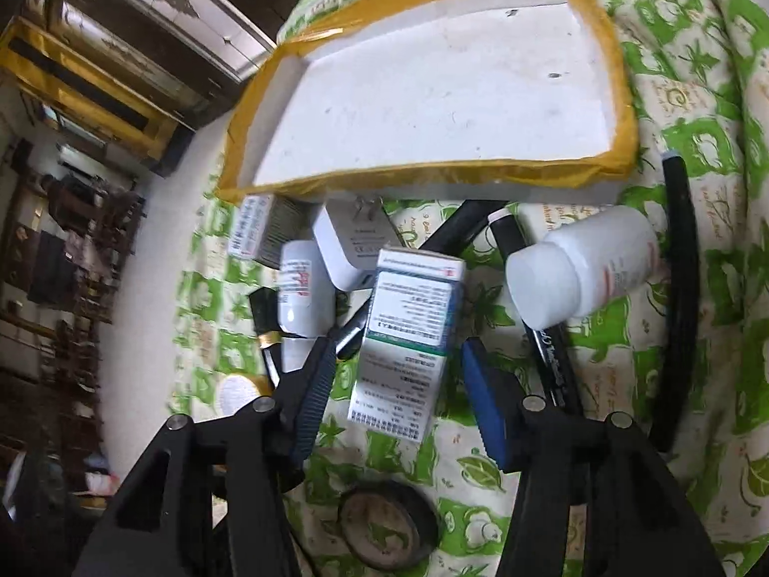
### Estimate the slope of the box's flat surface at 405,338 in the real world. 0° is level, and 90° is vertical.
15°

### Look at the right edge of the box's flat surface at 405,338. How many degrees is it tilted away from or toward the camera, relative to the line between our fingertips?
Toward the camera by 15°

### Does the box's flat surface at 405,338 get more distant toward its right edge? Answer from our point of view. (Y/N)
N

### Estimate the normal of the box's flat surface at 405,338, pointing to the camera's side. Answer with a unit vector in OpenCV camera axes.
x=-0.30, y=-0.06, z=-0.95

